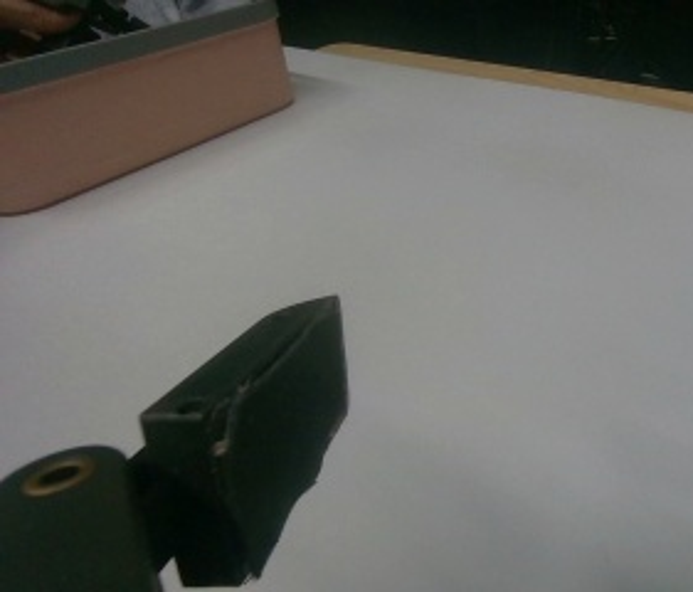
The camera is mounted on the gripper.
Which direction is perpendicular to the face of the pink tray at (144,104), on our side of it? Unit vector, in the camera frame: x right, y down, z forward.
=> [0.68, 0.38, -0.63]
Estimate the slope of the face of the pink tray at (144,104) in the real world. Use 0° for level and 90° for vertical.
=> 85°
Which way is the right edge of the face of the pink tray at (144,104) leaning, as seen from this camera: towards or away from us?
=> away from us
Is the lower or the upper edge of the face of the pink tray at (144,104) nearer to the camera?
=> the upper edge
